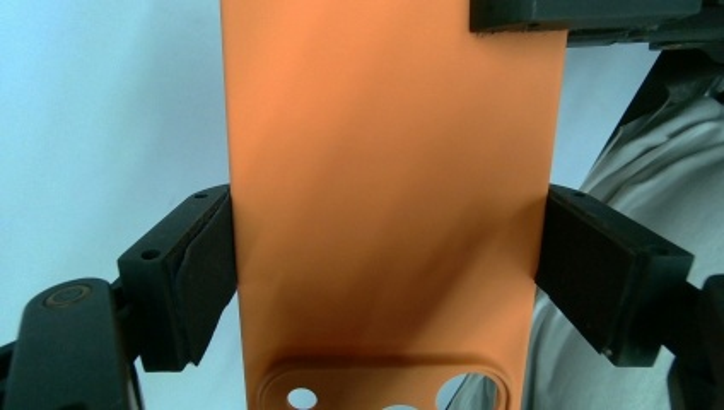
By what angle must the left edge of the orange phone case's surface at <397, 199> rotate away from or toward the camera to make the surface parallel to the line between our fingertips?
turn it away from the camera by 1 degree
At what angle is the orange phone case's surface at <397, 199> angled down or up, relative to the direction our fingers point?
up by 4 degrees
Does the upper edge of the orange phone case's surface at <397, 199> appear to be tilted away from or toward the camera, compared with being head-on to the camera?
toward the camera
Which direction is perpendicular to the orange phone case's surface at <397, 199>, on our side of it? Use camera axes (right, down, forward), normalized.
x=0.02, y=0.24, z=-0.97
